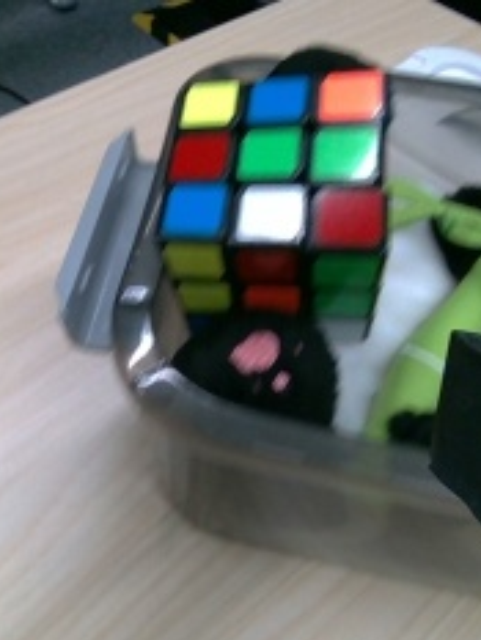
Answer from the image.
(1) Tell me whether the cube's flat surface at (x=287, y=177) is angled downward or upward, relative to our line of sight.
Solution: Upward
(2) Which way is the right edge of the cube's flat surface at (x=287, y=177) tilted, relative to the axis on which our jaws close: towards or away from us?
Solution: Towards us
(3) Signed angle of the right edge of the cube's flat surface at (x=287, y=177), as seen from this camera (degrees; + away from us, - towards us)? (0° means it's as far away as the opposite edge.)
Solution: -3
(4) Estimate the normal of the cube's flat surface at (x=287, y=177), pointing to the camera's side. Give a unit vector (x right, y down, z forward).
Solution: x=-0.09, y=-0.40, z=-0.91
